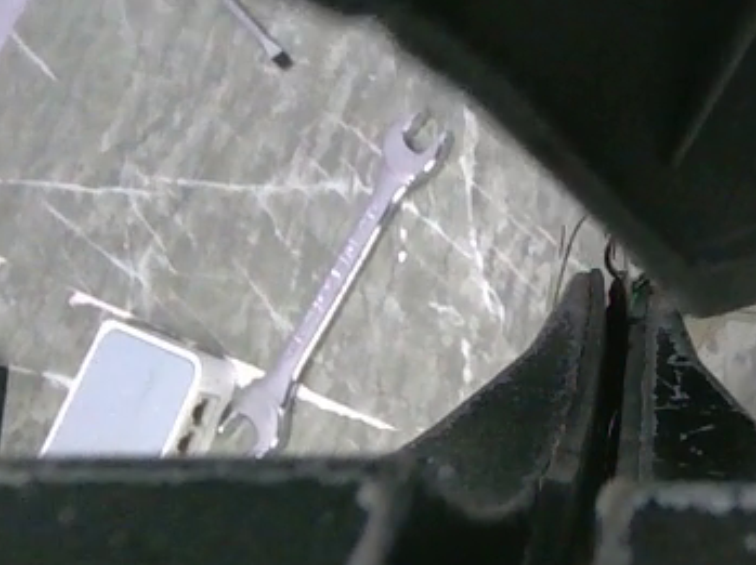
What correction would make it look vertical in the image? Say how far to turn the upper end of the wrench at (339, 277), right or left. Turn it 30 degrees left.
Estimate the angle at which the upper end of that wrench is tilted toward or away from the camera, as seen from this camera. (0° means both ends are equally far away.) 4 degrees toward.
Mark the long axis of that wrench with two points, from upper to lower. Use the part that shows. (430, 118) and (241, 450)
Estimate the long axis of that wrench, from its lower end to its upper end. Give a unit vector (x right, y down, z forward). (0.47, -0.88, -0.06)
